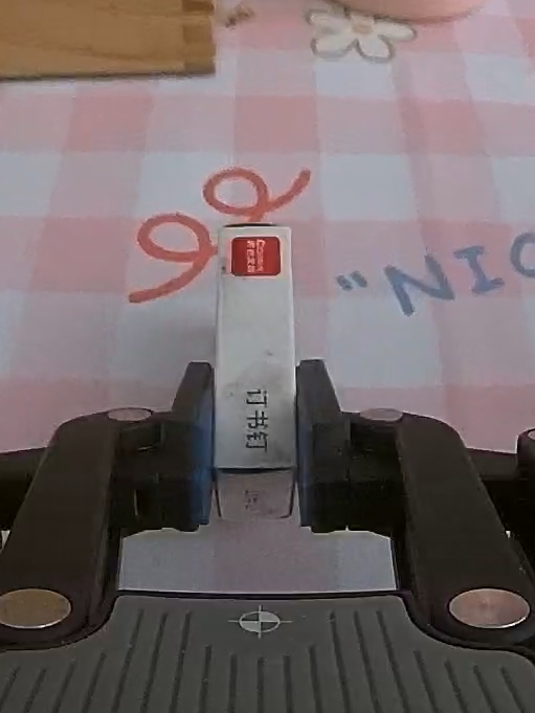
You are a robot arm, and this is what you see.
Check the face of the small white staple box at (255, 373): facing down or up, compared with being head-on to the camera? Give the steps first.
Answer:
Normal (right, down, forward): [-0.02, -0.52, -0.85]
Result: up
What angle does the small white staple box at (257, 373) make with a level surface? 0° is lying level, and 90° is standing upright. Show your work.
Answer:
Ends: upper (260, 224); lower (253, 521)
Axis, lower to upper (right, down, forward): [0.01, -0.86, 0.51]
Up: [0.02, -0.50, -0.86]
Result: 0°
